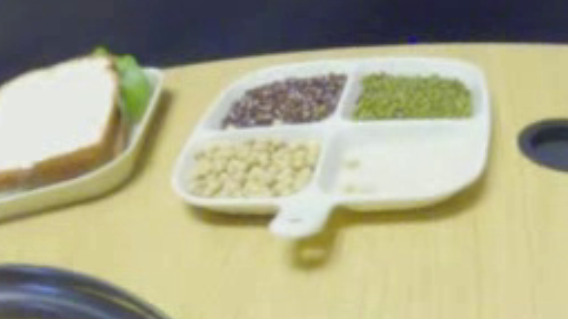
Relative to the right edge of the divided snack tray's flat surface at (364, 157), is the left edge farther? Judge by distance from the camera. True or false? True
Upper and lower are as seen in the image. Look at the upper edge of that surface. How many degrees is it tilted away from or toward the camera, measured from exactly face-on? Away from the camera by 57 degrees
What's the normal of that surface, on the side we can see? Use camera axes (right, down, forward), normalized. [-0.20, -0.82, -0.53]
